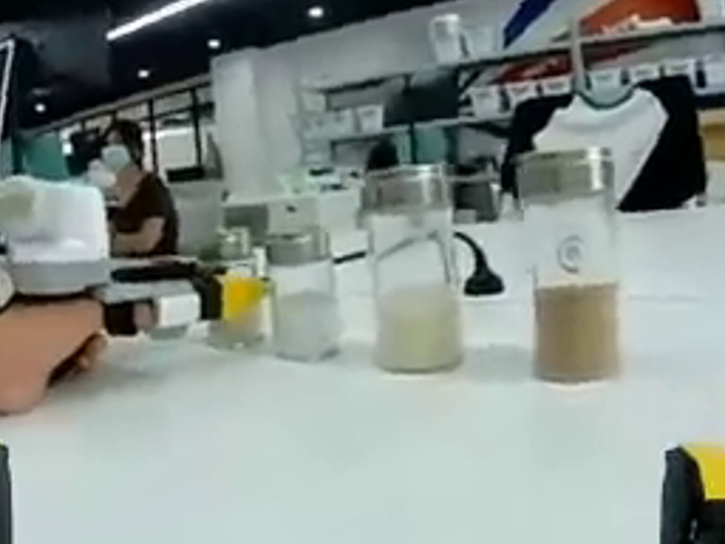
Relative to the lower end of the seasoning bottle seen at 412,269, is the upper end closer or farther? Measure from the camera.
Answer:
closer
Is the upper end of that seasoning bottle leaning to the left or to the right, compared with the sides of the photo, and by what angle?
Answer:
5° to the left
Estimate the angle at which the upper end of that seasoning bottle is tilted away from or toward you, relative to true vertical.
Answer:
1° away from me
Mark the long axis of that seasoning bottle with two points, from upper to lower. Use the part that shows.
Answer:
403,166 and 421,371
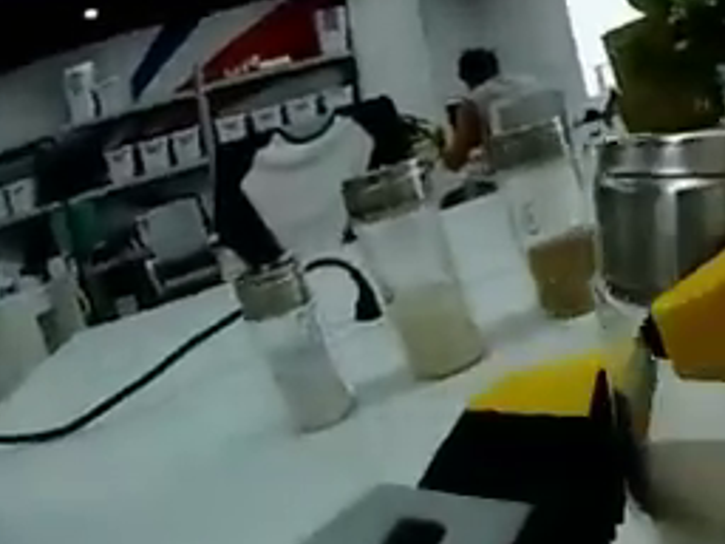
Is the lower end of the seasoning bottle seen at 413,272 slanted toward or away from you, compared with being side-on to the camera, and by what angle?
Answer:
10° away from me
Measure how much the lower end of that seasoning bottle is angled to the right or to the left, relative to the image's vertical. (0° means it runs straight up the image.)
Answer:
19° to the right
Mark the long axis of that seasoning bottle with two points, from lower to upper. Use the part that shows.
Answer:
452,374 and 382,168
